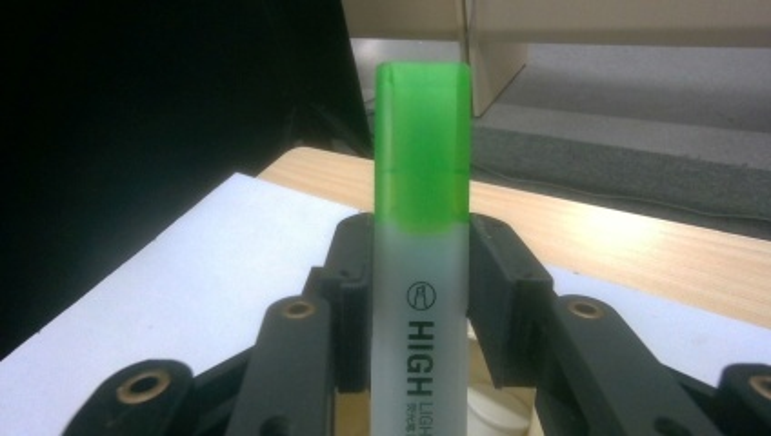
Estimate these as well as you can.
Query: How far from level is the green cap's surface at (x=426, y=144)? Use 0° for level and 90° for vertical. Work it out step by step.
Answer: Normal (right, down, forward): x=-0.04, y=0.03, z=-1.00
Up: x=-0.15, y=-0.70, z=-0.70
Result: 47 deg
